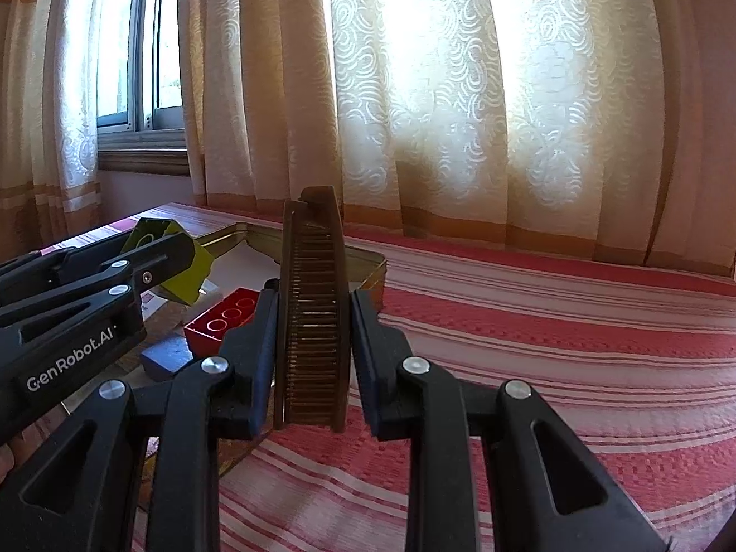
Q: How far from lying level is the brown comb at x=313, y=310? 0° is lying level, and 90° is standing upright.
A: 35°
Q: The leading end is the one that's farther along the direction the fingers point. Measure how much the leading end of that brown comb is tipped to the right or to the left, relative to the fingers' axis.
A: right by 1°
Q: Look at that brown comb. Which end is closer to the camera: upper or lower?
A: lower
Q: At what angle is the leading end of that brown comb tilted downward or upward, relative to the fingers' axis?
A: up by 37°
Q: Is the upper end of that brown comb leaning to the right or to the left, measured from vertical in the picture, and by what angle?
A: right by 1°
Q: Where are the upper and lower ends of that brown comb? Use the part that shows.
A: x=315, y=186 and x=311, y=431
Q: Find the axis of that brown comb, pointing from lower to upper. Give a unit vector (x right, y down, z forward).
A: x=-0.07, y=-0.88, z=0.46
